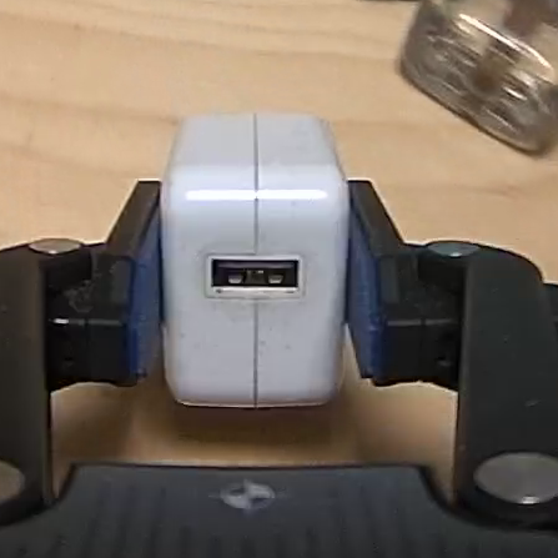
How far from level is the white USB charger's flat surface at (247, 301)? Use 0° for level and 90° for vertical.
55 degrees
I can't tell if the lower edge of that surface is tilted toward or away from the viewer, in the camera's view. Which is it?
away
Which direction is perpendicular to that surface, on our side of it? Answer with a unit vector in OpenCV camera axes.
x=0.01, y=0.47, z=-0.88
